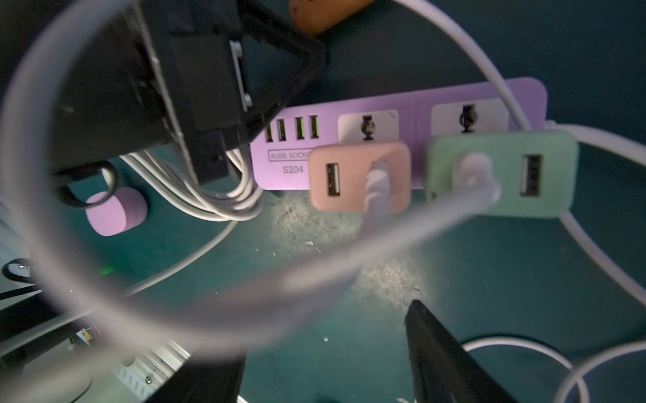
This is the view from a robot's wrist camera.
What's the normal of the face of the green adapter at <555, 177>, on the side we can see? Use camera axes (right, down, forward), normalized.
x=-0.33, y=0.26, z=-0.91
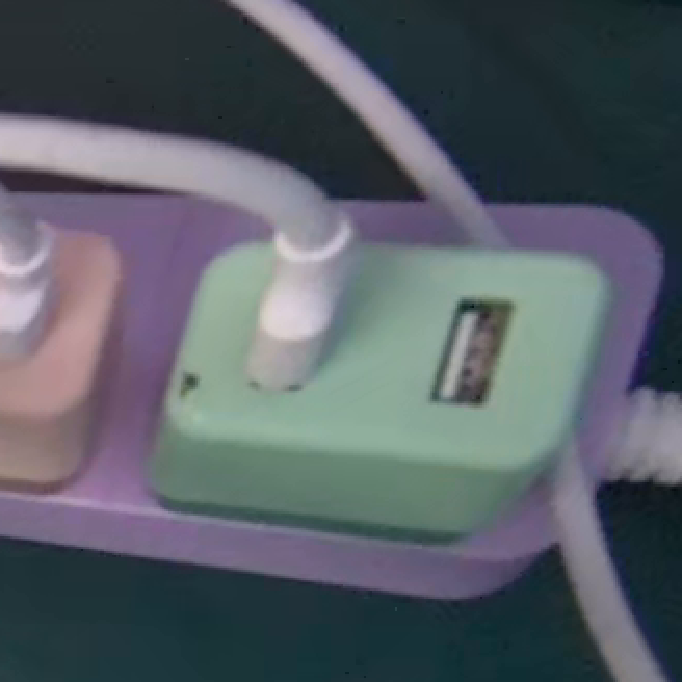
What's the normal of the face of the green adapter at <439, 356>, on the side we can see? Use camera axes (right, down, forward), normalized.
x=0.12, y=-0.17, z=-0.98
